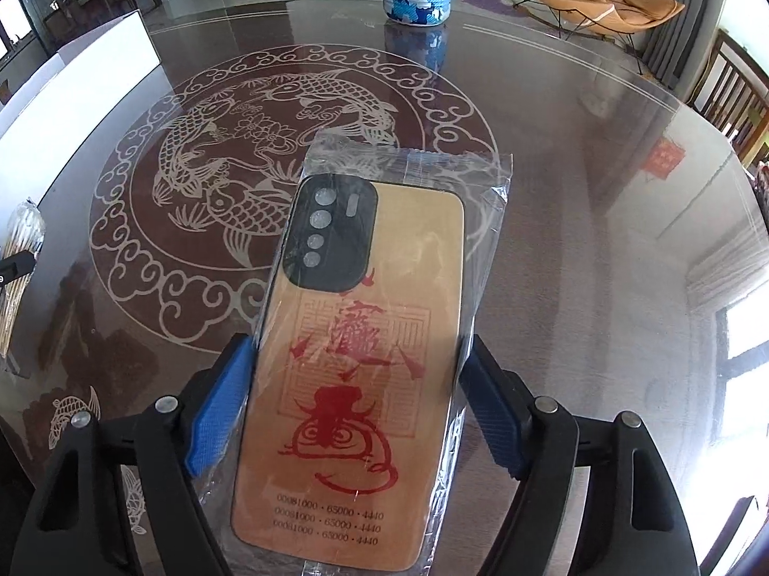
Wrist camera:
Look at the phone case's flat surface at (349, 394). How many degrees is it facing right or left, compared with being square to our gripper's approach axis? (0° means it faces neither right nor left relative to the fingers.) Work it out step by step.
Normal (right, down, forward): [0.06, -0.32, -0.94]
Fingers: [-0.09, -0.36, 0.93]
Result: Left by 2 degrees
